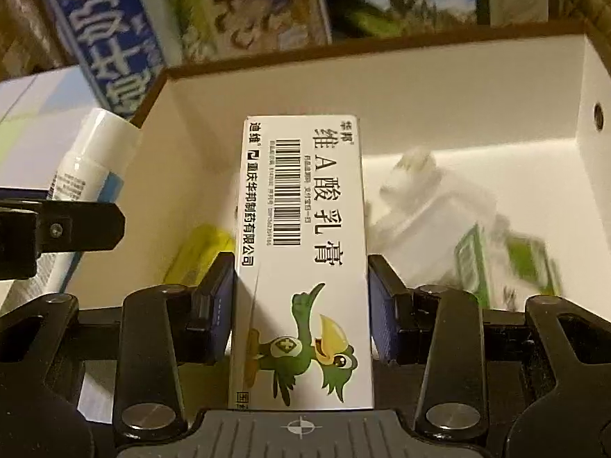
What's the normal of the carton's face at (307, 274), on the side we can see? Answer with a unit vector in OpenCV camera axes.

[-0.02, -0.42, -0.91]

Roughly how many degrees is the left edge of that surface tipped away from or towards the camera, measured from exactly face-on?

1° away.

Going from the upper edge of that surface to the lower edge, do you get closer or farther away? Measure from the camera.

Closer.

